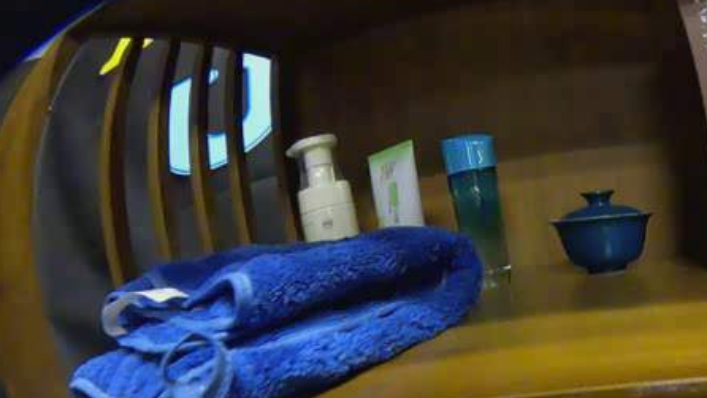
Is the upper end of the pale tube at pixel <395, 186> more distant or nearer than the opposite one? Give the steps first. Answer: Ends: upper <389, 144>; lower <402, 229>
Axis, lower to upper (right, down, forward): (-0.18, -0.95, 0.26)
Result: More distant
